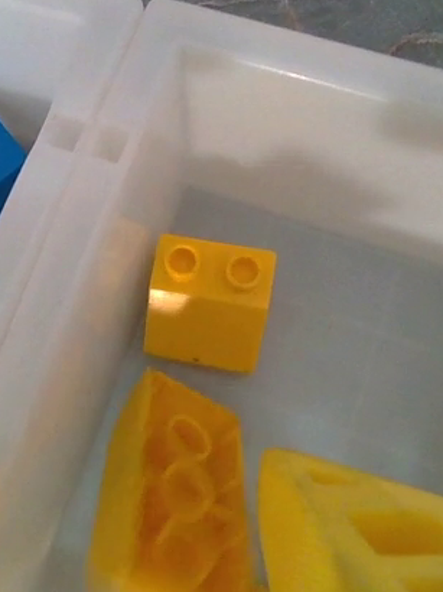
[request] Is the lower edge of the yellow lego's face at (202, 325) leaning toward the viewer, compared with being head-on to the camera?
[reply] no
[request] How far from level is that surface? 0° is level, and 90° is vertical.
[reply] 65°
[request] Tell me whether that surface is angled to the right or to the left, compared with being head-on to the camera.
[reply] left
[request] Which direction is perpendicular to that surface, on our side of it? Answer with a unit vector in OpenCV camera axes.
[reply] (-0.13, 0.78, -0.61)
